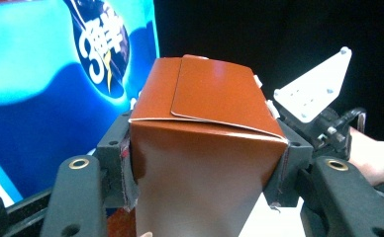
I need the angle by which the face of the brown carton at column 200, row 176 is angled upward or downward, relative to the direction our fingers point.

14 degrees down

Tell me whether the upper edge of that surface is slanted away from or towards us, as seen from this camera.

Towards

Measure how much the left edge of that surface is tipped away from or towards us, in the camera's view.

3 degrees towards

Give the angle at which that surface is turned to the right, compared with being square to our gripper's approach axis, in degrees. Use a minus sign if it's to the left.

-3

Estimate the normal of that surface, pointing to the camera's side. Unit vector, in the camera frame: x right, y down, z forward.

[0.01, 0.51, -0.86]

